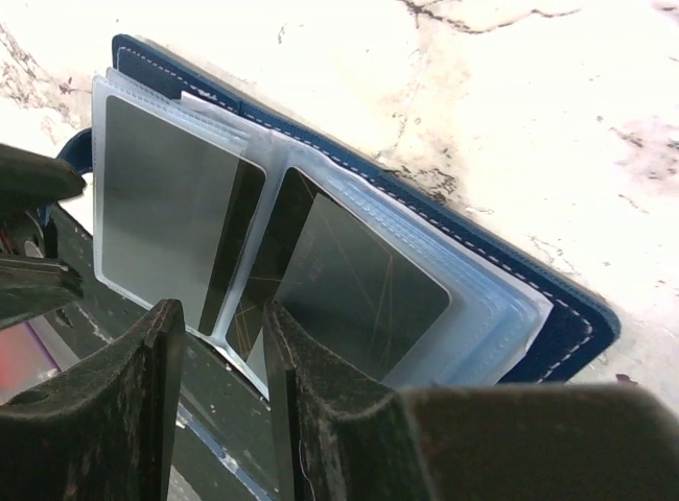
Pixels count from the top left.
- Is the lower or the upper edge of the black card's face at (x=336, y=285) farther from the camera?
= The lower edge.
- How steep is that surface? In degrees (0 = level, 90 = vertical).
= 2 degrees.
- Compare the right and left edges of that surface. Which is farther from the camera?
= The left edge.
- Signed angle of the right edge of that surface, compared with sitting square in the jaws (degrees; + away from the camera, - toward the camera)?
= -44
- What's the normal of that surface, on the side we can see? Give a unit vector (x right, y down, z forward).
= (-0.55, 0.37, -0.75)
